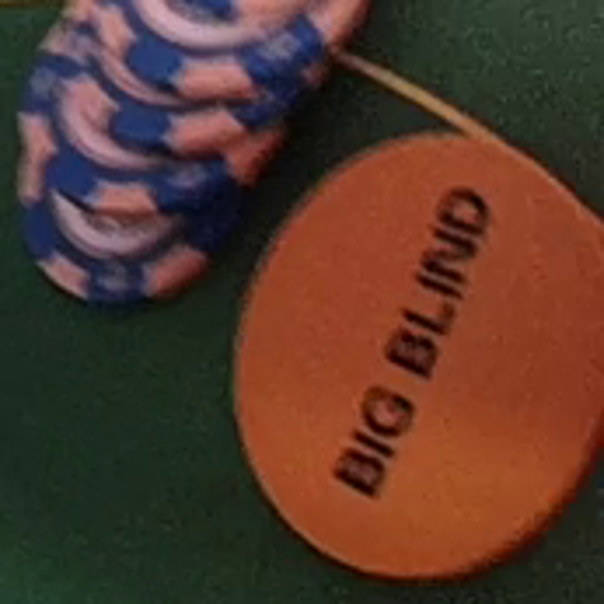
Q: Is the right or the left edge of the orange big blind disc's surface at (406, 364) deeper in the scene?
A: Left.
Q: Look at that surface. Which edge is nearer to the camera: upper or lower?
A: Lower.
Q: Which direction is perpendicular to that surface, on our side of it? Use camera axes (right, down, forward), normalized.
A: [-0.46, -0.25, -0.85]
